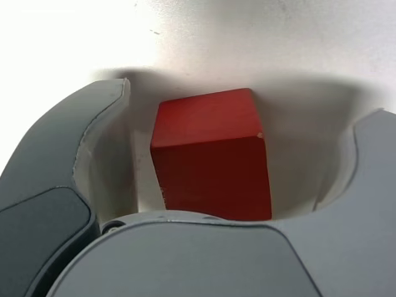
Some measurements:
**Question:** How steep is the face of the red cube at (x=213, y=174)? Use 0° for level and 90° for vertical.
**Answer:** 3°

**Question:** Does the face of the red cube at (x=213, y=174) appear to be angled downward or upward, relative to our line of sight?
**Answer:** downward

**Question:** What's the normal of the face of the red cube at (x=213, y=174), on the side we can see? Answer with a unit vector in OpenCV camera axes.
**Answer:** [0.00, 0.52, -0.85]

